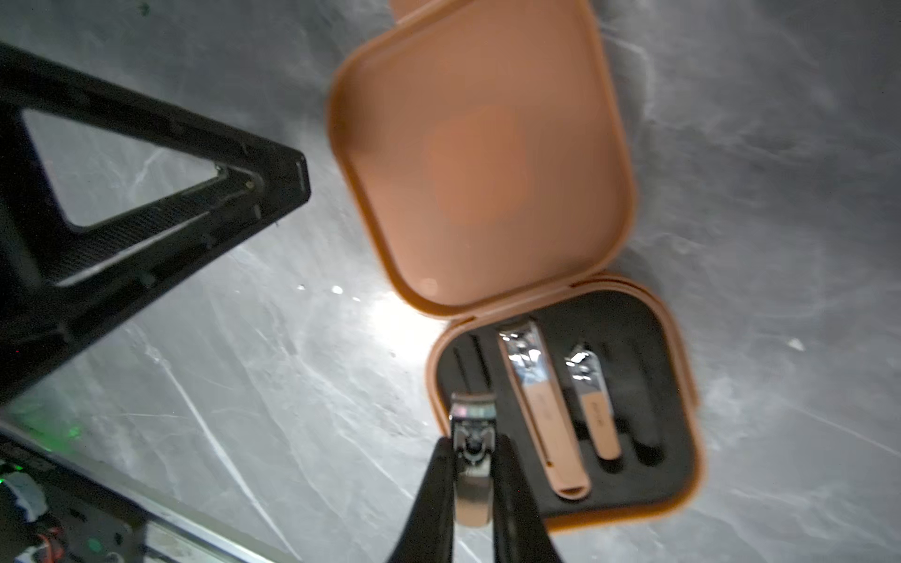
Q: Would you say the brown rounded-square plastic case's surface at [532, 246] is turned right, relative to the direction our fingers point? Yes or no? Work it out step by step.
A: Normal (right, down, forward): (-0.18, 0.21, -0.96)
Fingers: (0.03, -0.46, 0.89)
Result: No.
